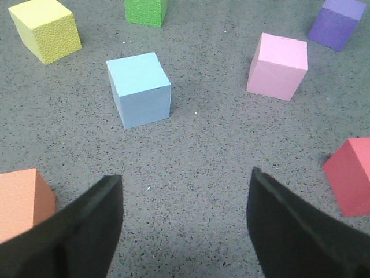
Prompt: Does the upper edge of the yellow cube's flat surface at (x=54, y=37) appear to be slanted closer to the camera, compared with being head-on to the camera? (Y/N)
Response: Y

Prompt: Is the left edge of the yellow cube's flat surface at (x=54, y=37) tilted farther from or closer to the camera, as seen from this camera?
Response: Closer

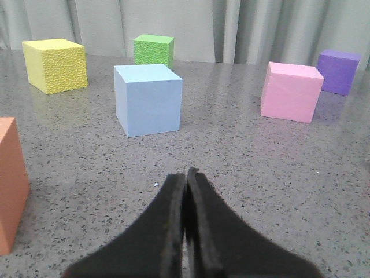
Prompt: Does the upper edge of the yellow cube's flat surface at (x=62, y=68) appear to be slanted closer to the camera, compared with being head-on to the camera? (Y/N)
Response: Y

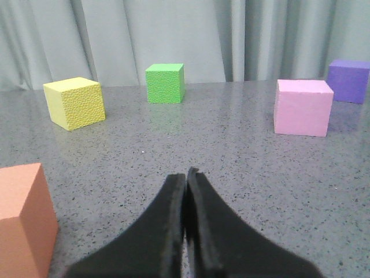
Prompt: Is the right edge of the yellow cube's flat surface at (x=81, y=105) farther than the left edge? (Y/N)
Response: Y

